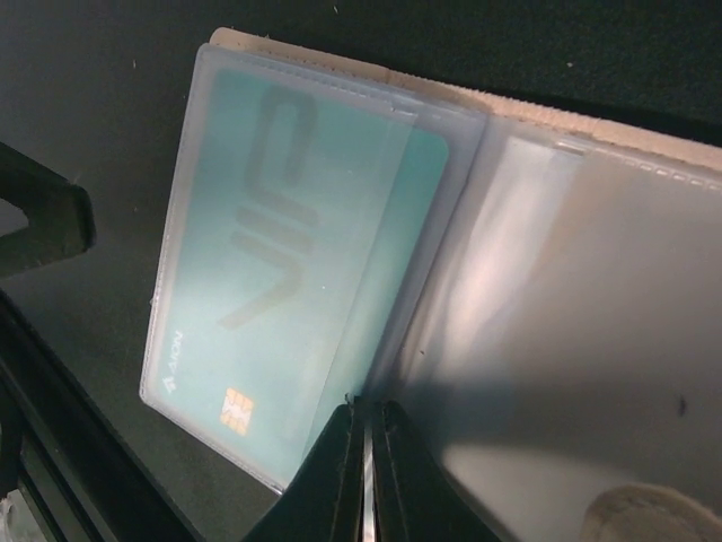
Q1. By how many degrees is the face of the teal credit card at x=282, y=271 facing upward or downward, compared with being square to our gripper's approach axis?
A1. 21° up

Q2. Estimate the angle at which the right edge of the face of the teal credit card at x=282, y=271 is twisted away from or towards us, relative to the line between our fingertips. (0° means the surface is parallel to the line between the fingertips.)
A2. 32° towards

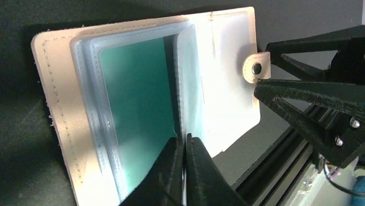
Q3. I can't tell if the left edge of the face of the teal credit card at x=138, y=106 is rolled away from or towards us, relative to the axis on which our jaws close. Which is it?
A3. towards

